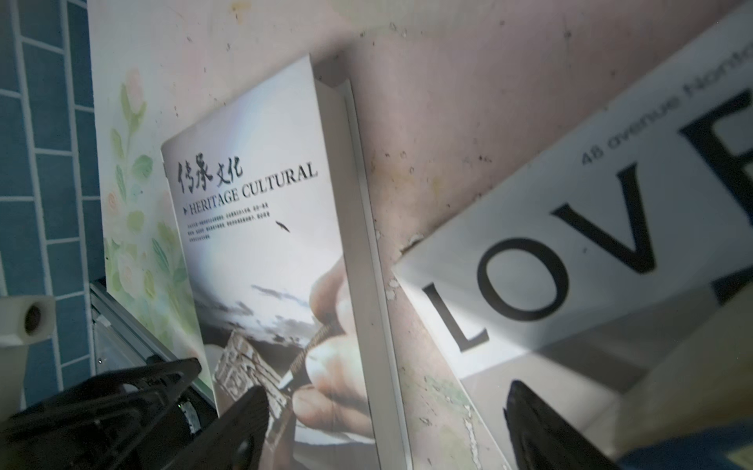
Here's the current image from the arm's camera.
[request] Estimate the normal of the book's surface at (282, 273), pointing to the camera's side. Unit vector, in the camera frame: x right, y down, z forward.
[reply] [-0.48, 0.12, -0.87]
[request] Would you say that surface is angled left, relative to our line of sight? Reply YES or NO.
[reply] YES
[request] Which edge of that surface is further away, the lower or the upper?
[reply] lower
